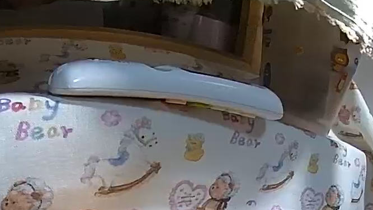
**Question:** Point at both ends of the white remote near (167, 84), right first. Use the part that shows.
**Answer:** (283, 110) and (48, 77)

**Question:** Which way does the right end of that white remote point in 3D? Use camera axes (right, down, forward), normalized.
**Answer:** x=0.88, y=0.12, z=0.46

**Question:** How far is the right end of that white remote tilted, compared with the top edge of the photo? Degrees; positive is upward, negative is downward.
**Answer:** -8

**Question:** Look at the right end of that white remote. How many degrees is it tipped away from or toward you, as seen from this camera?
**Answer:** away by 26 degrees

